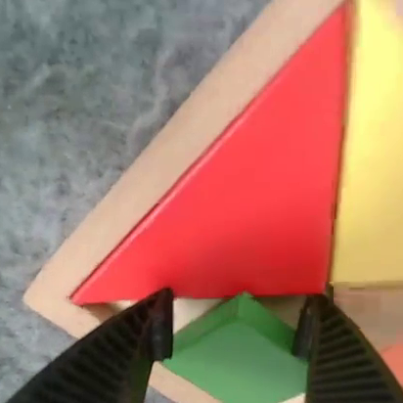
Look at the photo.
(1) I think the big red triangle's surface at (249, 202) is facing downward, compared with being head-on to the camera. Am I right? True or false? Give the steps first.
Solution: Normal (right, down, forward): x=-0.01, y=0.43, z=-0.90
Result: True.
